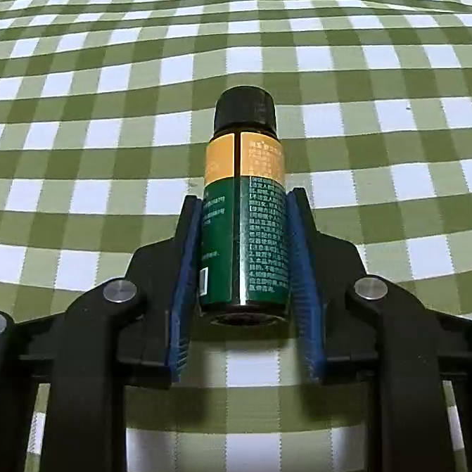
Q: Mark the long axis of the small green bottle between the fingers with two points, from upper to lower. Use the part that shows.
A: <246, 86> and <242, 324>
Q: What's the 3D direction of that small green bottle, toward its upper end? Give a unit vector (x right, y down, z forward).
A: [0.03, -0.87, 0.49]
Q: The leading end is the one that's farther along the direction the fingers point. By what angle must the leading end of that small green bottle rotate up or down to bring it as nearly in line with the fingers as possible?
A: turn it 28 degrees down
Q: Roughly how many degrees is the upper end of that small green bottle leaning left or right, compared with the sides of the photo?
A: 1 degree right
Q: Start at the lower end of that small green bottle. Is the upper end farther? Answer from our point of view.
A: yes
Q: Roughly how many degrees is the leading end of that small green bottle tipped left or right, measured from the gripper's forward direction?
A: 1 degree right
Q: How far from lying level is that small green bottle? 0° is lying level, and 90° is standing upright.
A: 7 degrees
